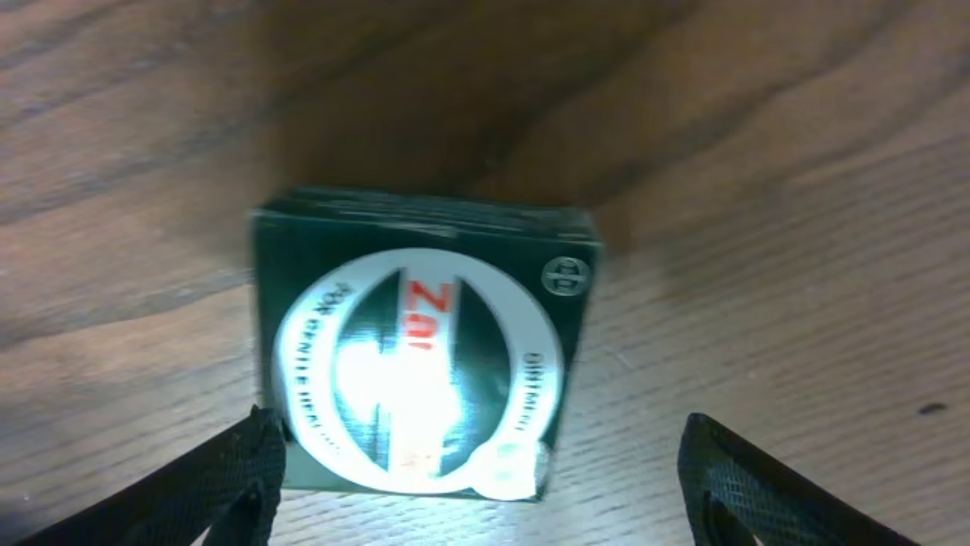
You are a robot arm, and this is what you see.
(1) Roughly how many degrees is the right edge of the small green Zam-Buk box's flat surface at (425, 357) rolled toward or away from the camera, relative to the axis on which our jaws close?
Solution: away from the camera by 3 deg
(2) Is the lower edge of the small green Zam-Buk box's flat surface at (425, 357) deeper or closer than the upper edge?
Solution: deeper
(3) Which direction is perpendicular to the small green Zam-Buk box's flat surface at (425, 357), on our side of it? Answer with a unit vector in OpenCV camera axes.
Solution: x=0.05, y=0.32, z=-0.95
